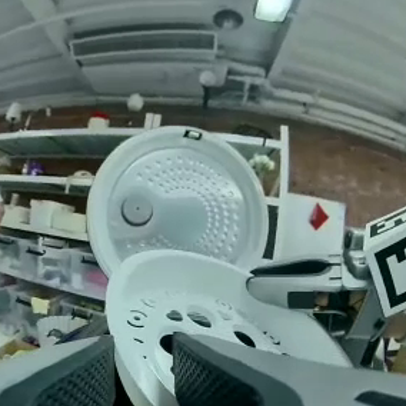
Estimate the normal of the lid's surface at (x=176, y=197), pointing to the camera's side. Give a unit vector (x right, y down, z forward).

(0.40, -0.13, -0.91)

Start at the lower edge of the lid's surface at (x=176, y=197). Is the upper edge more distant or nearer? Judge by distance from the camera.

More distant

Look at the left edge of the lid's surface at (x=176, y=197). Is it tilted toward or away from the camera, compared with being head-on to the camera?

Toward

